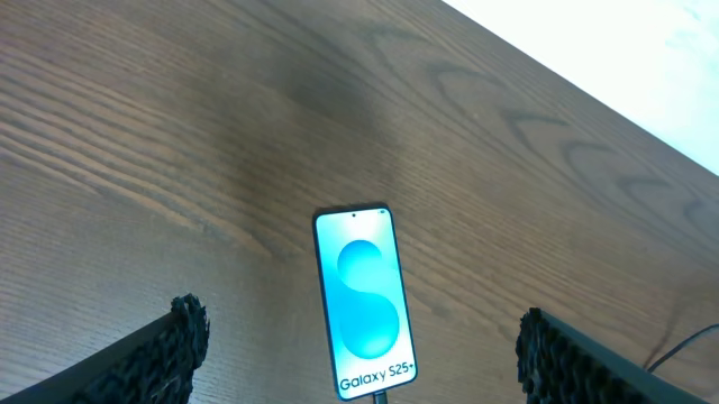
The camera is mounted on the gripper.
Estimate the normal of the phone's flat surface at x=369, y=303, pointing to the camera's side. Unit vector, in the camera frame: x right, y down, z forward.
[0.32, -0.20, -0.93]
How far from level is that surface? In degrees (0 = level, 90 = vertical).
2 degrees
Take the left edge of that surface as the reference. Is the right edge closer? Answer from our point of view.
no
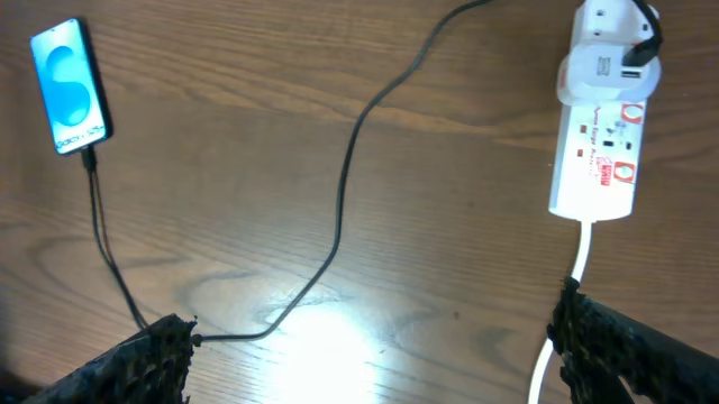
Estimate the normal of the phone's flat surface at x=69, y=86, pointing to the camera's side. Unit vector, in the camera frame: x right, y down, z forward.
[-0.18, -0.02, -0.98]
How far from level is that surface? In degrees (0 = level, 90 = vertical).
2 degrees
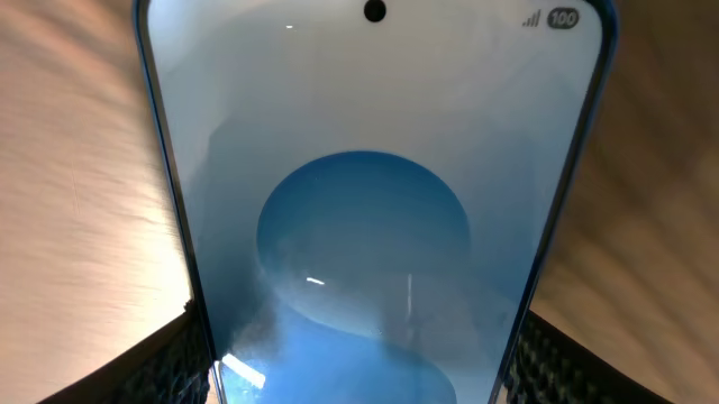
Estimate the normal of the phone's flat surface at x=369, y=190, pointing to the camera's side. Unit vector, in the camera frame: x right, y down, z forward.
[-0.01, 0.42, -0.91]
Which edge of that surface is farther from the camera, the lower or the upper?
lower
